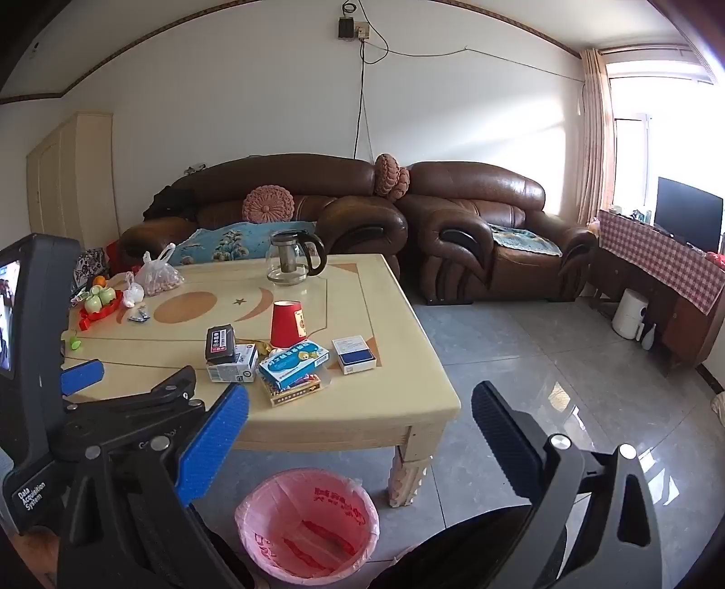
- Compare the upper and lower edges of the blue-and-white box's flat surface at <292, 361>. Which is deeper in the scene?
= upper
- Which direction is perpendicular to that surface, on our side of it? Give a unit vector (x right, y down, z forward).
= (0.06, -0.89, -0.45)
